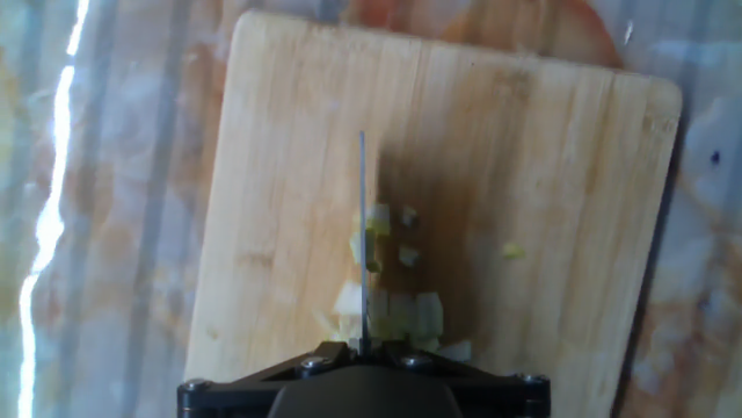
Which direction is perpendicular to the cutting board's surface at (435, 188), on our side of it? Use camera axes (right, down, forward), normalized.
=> [-0.02, 0.12, -0.99]
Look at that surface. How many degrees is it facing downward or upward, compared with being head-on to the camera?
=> 5° downward.
